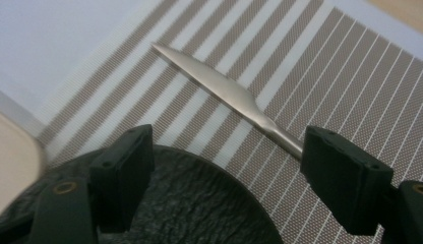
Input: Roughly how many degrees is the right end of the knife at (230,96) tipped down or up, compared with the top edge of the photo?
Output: 38 degrees down
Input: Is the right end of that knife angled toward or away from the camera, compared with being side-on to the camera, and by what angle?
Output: 6 degrees toward
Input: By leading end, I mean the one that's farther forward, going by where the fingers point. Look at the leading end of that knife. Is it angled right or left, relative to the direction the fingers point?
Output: left
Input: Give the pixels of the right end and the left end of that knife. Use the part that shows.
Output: (303,154) and (156,38)
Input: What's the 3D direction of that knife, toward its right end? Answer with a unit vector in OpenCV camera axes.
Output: (0.77, 0.63, -0.08)
